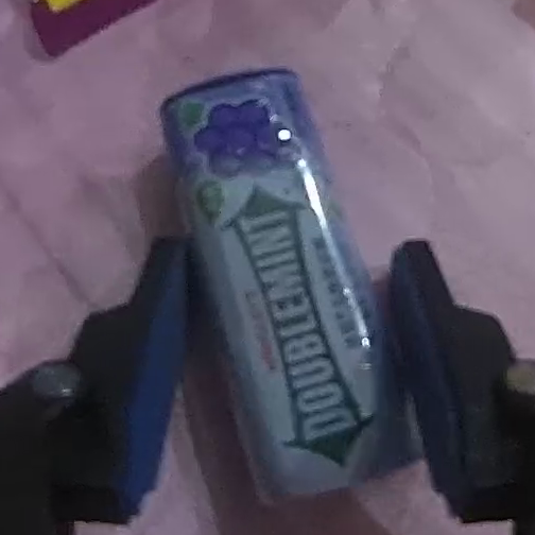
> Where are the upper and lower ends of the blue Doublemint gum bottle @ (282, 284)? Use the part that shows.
(222, 76) and (346, 489)
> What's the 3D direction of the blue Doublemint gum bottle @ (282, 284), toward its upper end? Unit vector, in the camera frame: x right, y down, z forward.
[-0.27, -0.94, 0.21]
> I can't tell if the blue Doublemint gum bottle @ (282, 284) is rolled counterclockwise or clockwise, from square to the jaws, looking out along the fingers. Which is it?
Counterclockwise
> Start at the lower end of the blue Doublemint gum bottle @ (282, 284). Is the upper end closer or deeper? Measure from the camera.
Deeper
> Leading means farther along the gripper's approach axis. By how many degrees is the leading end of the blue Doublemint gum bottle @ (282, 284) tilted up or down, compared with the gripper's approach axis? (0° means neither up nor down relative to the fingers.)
Up by 47 degrees
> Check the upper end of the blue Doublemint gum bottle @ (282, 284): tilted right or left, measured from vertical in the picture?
Left
